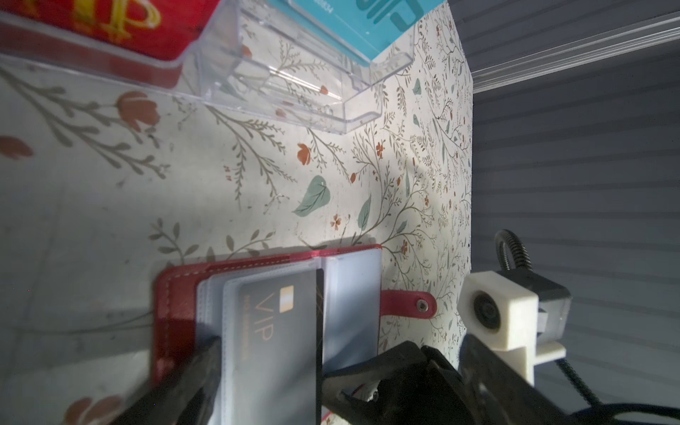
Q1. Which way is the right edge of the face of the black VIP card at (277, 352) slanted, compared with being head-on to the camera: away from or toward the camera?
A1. away

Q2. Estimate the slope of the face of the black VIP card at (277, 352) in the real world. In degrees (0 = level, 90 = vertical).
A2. 2 degrees

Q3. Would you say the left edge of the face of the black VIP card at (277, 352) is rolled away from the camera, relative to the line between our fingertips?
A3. no

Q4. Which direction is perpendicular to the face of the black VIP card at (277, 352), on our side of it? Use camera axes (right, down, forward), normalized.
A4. x=0.80, y=-0.02, z=-0.60

